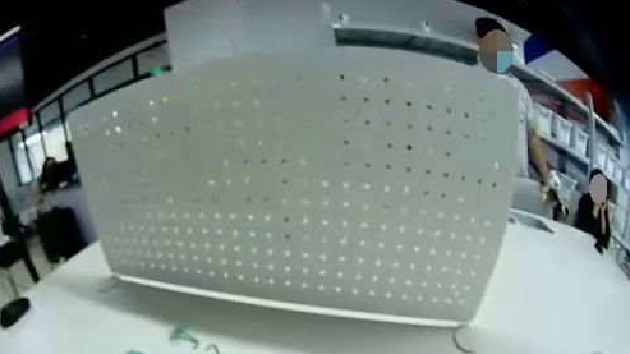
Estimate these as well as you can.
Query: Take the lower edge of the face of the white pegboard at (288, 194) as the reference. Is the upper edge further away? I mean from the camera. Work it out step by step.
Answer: Normal (right, down, forward): (-0.10, 0.23, -0.97)
Result: No
